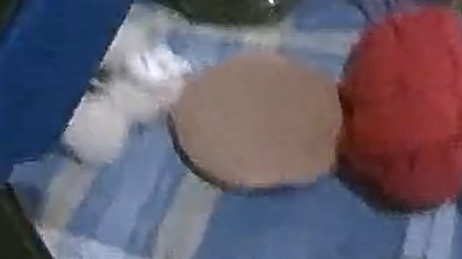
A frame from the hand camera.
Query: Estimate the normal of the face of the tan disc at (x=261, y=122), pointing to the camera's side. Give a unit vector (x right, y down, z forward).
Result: x=-0.17, y=-0.60, z=-0.78
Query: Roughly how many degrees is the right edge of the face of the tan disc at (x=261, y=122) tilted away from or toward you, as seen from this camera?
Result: Toward by 11°
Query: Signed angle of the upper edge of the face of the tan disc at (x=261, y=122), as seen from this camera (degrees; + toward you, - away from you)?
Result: -38
